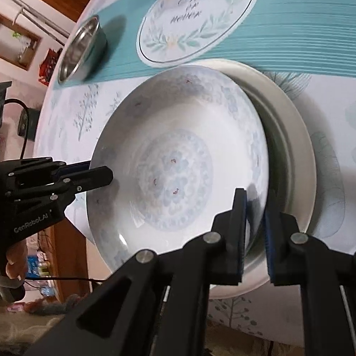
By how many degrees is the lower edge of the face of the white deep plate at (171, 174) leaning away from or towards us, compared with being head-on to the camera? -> 8° towards
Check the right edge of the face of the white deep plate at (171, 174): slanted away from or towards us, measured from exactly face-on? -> Towards
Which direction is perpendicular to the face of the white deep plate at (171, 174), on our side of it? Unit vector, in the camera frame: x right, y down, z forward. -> [-0.59, -0.09, -0.81]
